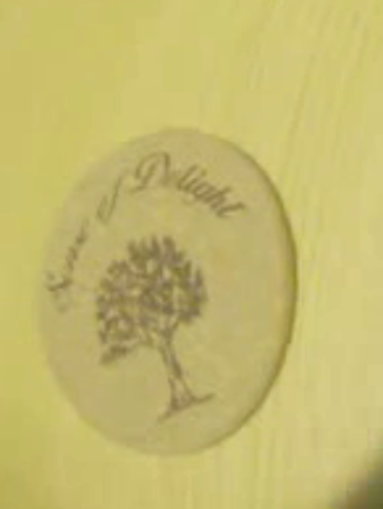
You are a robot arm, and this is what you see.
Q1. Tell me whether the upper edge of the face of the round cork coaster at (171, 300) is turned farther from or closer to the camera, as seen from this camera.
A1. Farther from the camera.

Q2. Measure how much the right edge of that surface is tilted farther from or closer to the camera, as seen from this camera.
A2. 41 degrees closer to the camera.

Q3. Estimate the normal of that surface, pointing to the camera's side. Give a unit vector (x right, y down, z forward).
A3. x=-0.63, y=-0.17, z=-0.76

